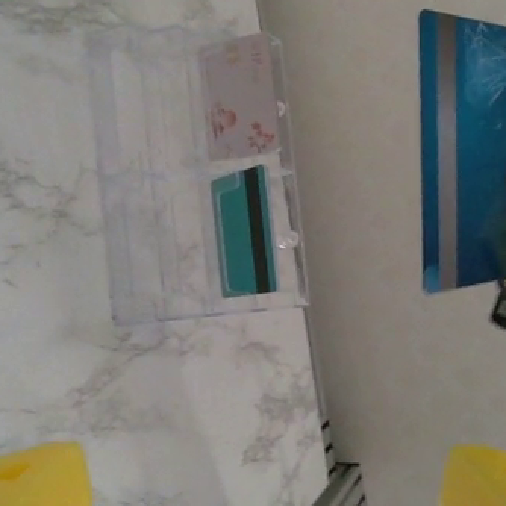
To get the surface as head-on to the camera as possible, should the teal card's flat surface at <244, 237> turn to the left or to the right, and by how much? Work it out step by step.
Normal (right, down, forward): x=-0.52, y=0.01, z=-0.86
Result: Turn it right by 32°.

